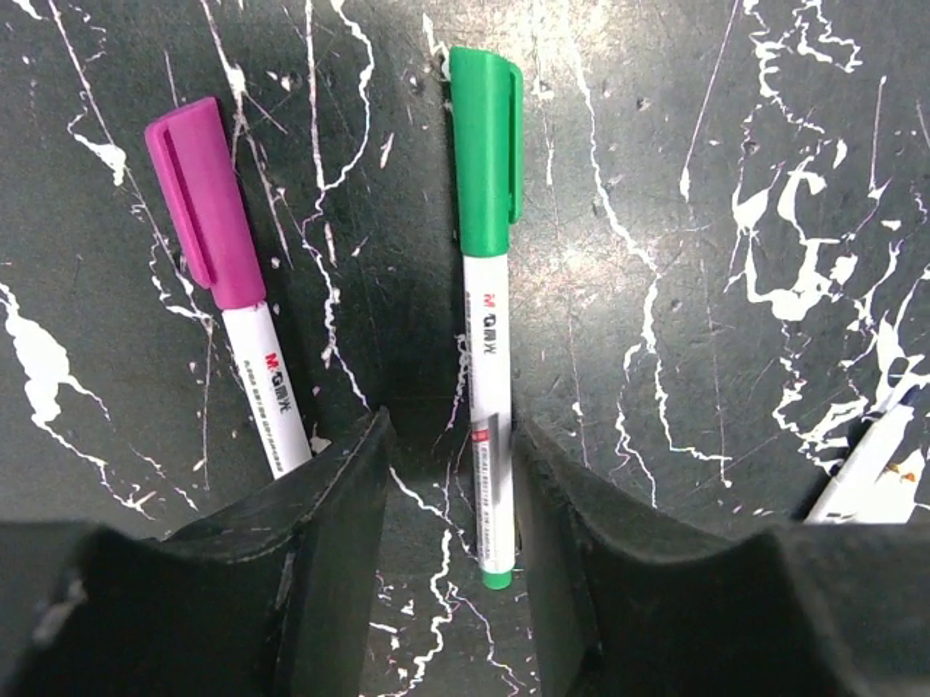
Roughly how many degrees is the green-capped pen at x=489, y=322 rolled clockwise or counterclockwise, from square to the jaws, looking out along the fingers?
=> 3° CCW.
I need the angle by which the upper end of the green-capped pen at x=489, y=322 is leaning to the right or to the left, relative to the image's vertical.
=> 2° left.
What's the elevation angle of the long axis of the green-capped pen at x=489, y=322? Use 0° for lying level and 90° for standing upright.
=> 0°.
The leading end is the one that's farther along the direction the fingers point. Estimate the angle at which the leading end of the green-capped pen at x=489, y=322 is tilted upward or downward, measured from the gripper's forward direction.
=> 65° up.
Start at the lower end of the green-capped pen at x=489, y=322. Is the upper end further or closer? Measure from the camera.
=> Closer.
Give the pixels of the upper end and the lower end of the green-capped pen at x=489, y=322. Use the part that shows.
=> x=480, y=45 and x=496, y=588
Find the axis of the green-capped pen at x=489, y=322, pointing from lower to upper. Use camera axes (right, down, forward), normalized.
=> (-0.04, -0.91, -0.41)
